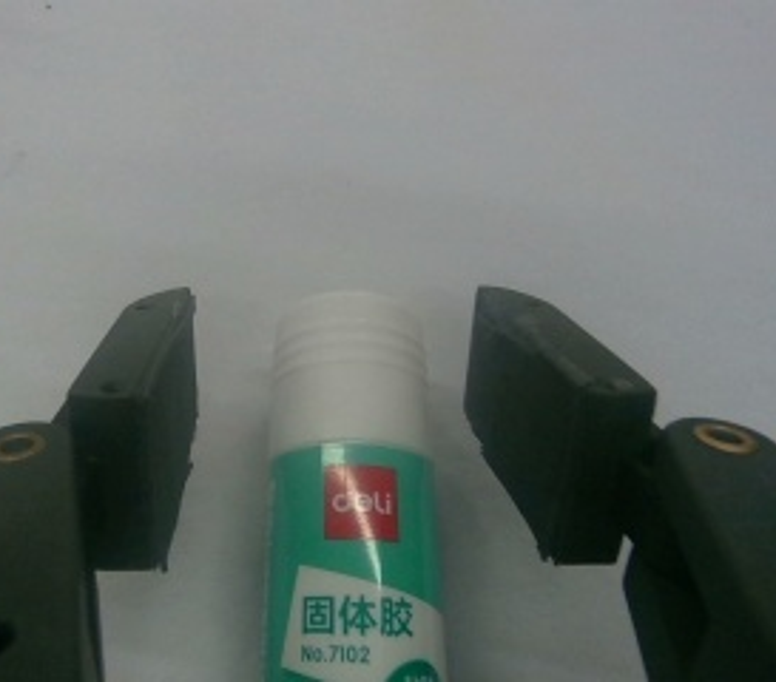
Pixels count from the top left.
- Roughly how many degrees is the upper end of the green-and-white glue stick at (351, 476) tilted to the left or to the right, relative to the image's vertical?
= to the left by 1°
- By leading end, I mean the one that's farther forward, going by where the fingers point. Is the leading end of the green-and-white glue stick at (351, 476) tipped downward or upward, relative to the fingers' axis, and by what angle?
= upward by 41°
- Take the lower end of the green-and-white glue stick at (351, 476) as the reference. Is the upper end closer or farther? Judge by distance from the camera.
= farther
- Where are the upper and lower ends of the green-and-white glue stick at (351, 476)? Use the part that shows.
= (346, 295) and (355, 681)
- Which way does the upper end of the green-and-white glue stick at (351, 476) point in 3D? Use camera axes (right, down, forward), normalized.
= (-0.05, -0.86, 0.51)
